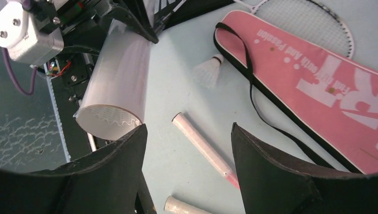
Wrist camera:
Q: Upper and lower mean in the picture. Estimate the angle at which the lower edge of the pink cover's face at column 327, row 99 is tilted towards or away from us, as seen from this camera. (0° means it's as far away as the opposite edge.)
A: 11 degrees towards.
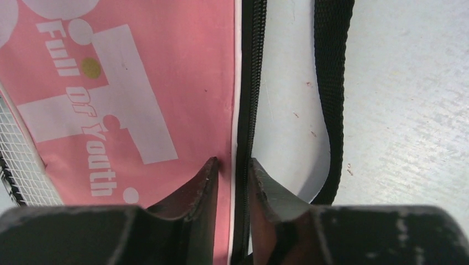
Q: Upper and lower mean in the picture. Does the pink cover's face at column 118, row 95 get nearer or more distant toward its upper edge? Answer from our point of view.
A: Nearer.
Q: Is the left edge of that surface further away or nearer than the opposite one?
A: Further away.
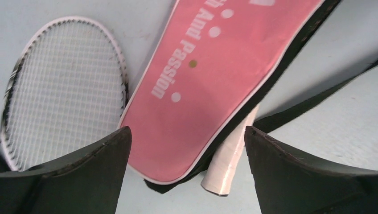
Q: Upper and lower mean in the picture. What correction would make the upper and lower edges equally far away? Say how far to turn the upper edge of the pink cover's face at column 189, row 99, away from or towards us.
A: Turn it 6 degrees towards us.
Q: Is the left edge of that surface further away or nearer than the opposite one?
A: Further away.
